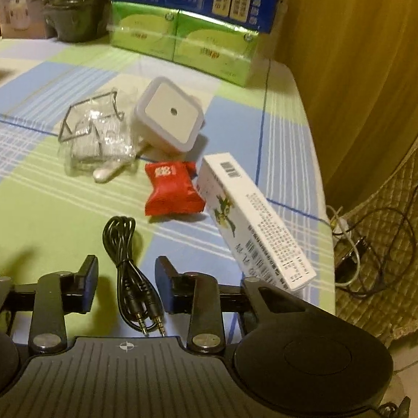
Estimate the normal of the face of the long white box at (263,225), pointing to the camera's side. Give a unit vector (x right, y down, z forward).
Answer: [0.22, -0.63, -0.75]
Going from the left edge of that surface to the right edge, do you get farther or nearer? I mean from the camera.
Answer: farther
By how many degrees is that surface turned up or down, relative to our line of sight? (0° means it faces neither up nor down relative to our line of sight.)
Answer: up by 39 degrees
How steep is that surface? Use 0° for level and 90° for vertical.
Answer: 3 degrees
